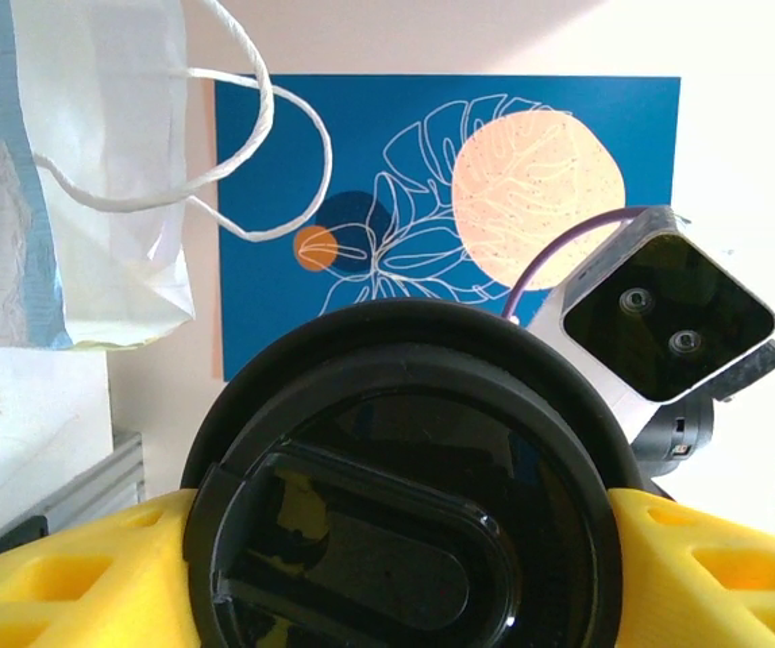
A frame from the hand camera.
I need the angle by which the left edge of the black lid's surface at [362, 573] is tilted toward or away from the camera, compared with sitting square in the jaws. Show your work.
Normal (right, down, forward): [-0.03, -0.01, -1.00]
Line between the fingertips: [1.00, -0.02, -0.03]
Result: 0°

